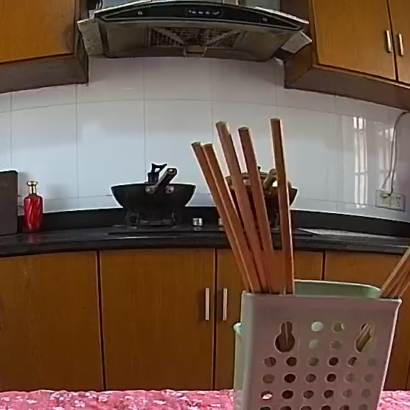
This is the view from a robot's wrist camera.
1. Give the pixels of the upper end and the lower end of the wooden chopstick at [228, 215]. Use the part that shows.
[199, 140] and [255, 293]
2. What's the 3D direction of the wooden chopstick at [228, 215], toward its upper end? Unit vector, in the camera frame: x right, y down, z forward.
(-0.33, -0.89, -0.30)
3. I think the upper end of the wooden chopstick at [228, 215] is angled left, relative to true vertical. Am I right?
yes
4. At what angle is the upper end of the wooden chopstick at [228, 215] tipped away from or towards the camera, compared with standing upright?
towards by 21°
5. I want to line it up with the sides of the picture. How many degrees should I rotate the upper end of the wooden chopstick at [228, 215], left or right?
turn it right by 20°
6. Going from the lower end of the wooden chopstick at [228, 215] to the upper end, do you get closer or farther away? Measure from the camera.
closer
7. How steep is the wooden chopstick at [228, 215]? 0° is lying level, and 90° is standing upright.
61°
